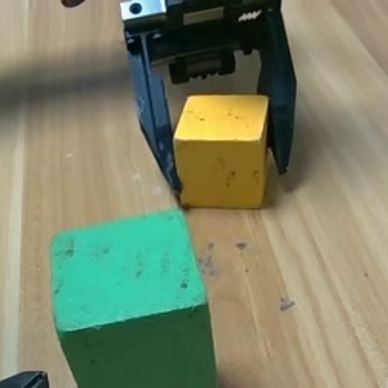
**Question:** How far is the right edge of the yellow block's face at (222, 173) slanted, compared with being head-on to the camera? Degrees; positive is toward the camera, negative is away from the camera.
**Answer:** 13

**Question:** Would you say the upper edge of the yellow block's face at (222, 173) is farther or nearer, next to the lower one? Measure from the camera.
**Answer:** Nearer

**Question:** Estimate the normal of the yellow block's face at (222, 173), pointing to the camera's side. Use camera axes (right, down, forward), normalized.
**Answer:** [-0.22, 0.56, -0.80]

